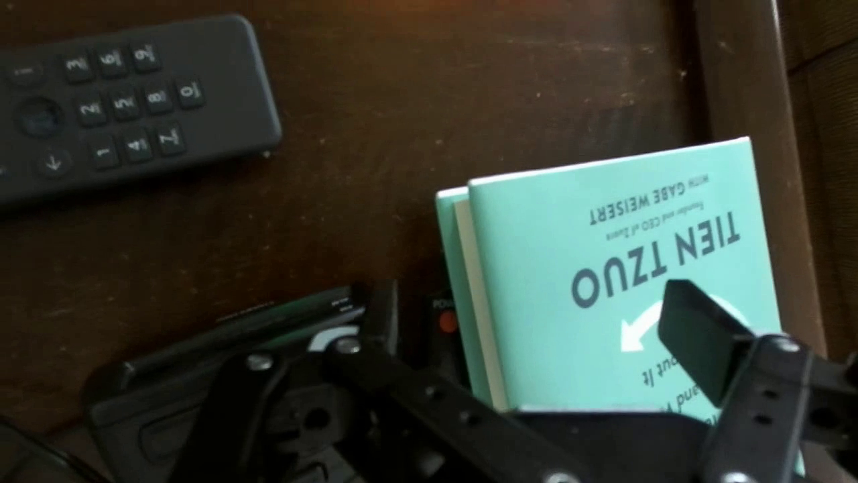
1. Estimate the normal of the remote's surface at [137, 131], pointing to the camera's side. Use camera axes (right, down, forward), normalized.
(0.29, 0.01, -0.96)
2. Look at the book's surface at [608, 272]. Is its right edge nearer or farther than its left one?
Farther
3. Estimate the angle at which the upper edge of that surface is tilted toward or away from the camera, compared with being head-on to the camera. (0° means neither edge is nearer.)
0 degrees
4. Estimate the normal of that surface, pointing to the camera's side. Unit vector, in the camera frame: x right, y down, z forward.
(0.44, -0.05, -0.90)
